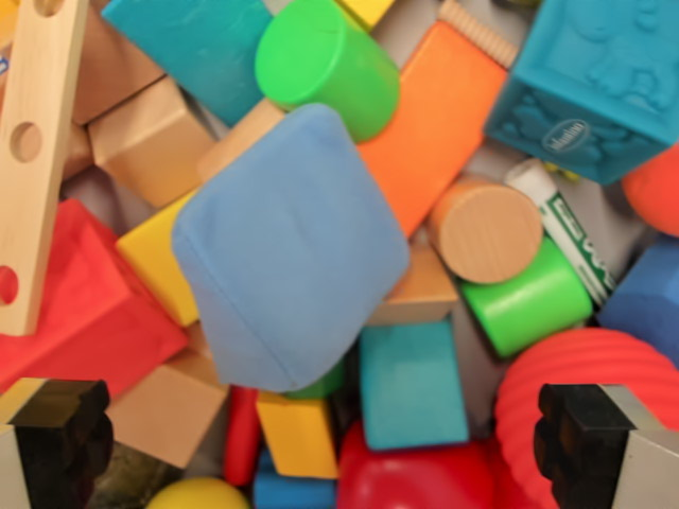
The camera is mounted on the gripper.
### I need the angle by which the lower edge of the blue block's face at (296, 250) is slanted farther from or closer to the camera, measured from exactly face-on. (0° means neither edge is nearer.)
closer to the camera by 3 deg

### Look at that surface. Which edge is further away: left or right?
the right edge

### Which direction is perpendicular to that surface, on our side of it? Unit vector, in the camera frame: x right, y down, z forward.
[0.57, -0.04, -0.82]

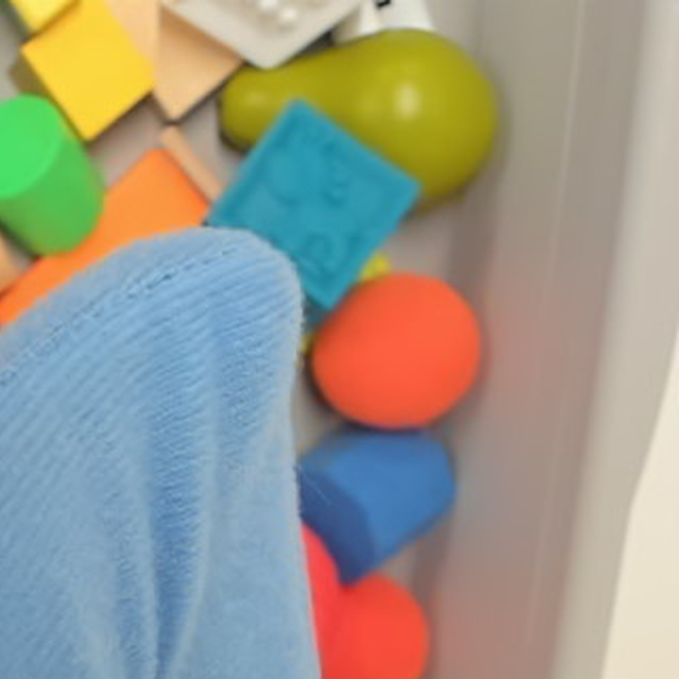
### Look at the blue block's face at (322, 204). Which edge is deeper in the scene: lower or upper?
the upper edge

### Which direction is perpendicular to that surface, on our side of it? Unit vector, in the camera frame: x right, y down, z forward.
[0.27, -0.27, -0.92]

